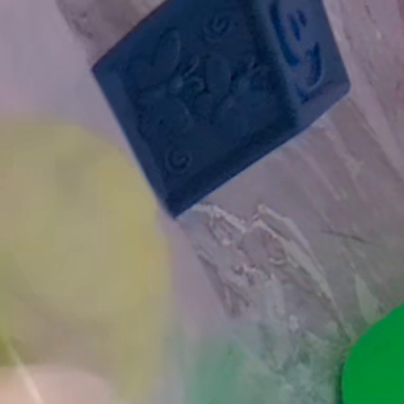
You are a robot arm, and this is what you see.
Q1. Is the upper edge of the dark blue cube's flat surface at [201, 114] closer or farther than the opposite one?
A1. Closer

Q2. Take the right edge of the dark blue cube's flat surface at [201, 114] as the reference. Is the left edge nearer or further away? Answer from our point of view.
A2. Further away

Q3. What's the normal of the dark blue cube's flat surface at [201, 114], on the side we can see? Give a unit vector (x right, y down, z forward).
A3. [-0.31, 0.24, -0.92]

